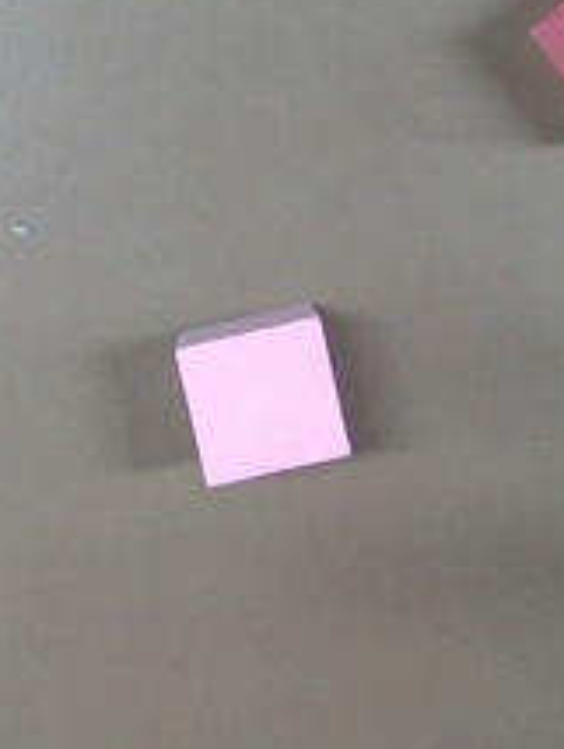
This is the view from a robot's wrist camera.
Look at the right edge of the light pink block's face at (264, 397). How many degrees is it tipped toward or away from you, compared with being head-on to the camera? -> 3° away
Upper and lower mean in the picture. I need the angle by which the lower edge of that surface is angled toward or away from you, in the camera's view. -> 8° away
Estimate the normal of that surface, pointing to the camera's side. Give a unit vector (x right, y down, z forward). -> [0.06, 0.12, -0.99]
